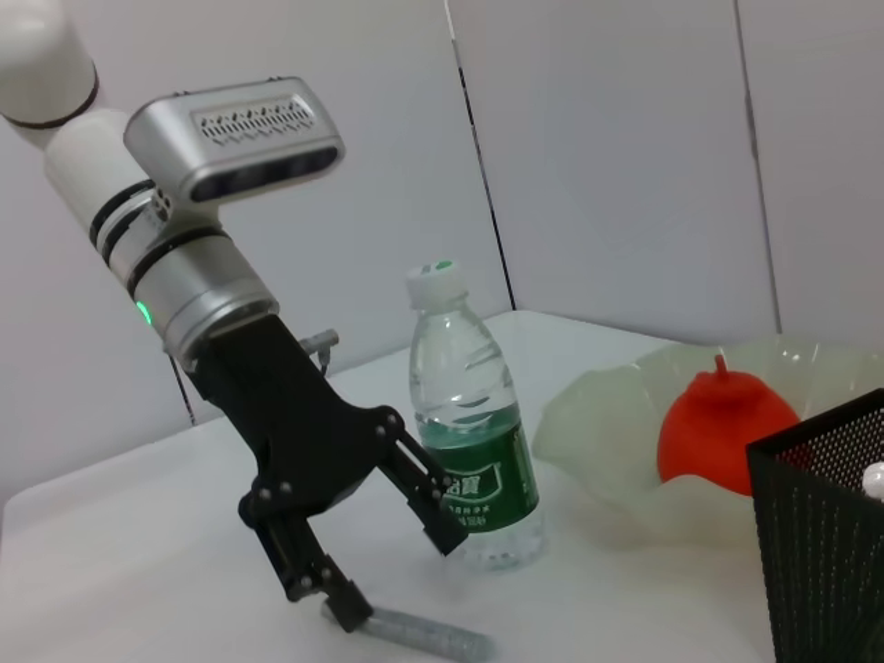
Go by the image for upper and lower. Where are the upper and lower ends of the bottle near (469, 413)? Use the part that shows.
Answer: (428, 265) and (513, 567)
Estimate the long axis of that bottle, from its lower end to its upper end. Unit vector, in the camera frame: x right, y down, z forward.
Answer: x=-0.27, y=-0.96, z=-0.12
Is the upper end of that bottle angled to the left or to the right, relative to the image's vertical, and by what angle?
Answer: to the left by 16°
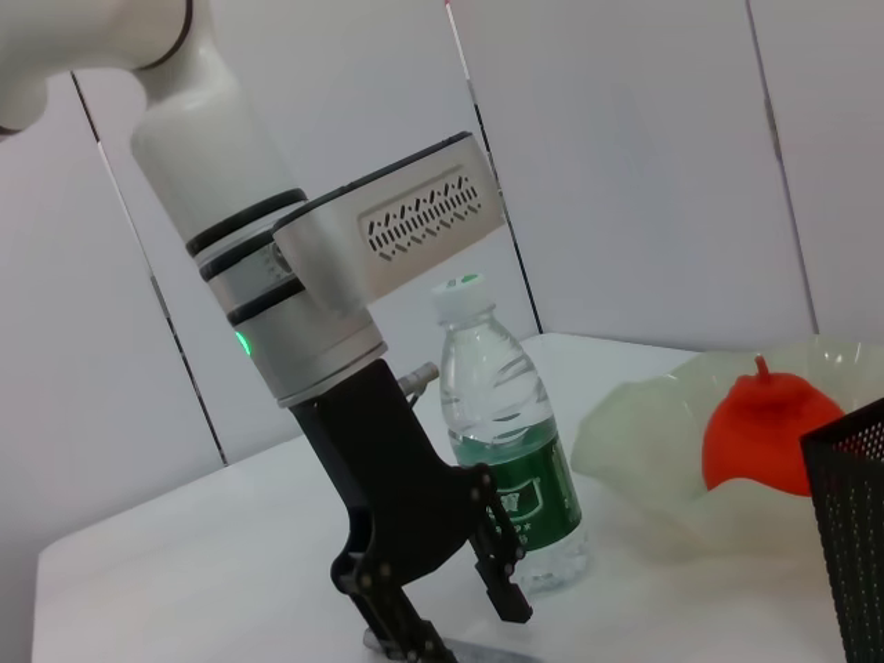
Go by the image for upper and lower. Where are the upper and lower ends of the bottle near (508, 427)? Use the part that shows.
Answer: (449, 281) and (571, 583)
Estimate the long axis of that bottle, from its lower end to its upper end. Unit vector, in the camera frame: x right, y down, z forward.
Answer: x=-0.37, y=-0.92, z=-0.07
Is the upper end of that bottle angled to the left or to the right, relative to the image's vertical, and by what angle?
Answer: to the left by 22°
